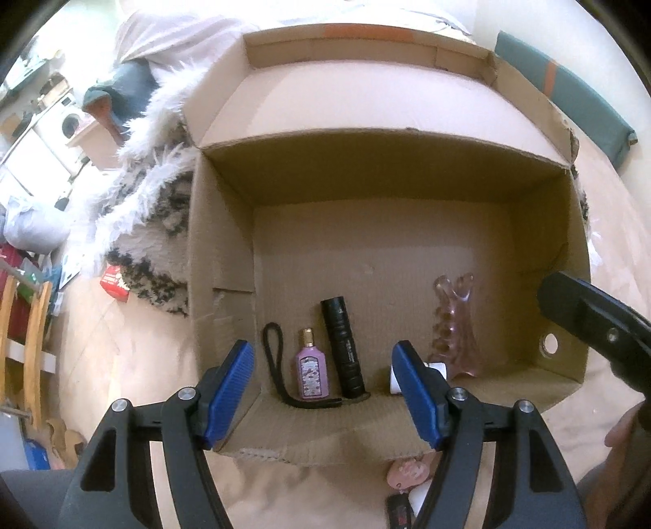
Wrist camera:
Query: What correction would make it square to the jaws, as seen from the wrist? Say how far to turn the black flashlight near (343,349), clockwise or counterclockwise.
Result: turn it 14 degrees clockwise
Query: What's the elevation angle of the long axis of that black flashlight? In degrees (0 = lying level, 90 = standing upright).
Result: 21 degrees
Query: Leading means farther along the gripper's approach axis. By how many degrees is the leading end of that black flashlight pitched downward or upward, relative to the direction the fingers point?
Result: 69 degrees upward
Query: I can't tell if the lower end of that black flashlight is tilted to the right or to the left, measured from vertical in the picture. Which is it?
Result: to the right
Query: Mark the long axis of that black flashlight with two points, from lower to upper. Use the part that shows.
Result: (355,400) and (331,298)
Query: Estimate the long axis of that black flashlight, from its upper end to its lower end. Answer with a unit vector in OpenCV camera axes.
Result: [0.23, 0.97, -0.13]
